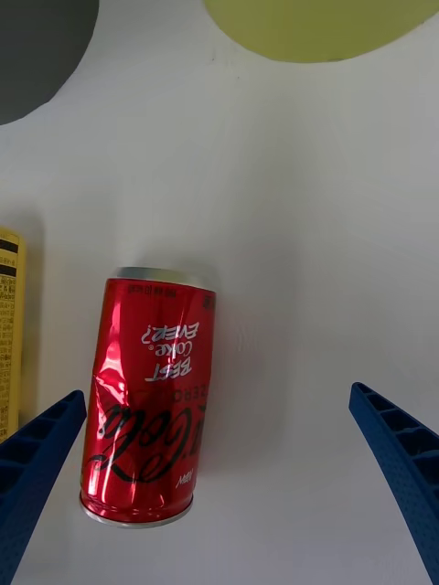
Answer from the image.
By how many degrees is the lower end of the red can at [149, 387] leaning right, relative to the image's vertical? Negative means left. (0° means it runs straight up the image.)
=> -8
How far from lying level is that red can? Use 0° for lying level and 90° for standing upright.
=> 1°.
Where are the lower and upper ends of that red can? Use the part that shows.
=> [129, 526] and [166, 270]
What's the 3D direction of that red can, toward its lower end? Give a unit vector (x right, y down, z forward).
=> (-0.13, 0.99, -0.09)
